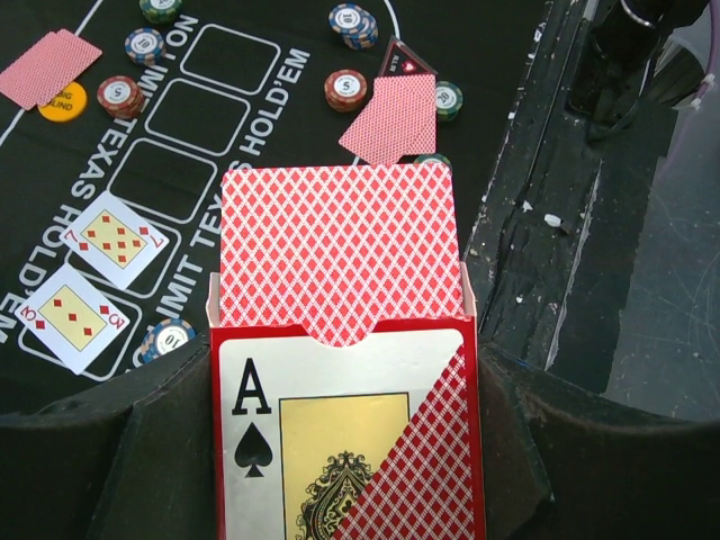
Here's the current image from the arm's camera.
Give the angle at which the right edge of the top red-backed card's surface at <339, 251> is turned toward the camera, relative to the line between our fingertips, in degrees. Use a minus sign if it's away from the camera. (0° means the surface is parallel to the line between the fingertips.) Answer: 0
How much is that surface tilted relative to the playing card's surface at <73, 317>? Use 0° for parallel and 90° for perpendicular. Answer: 1°.
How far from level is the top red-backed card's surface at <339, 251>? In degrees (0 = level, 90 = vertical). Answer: 1°.
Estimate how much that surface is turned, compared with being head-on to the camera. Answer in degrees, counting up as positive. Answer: 20
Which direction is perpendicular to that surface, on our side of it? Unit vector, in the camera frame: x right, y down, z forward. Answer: x=0.03, y=-0.30, z=-0.95
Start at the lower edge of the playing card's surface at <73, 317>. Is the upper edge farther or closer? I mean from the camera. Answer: Farther.
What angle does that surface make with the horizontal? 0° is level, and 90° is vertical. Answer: 0°.
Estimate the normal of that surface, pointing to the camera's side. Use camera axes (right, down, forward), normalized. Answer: x=0.04, y=-0.29, z=-0.96
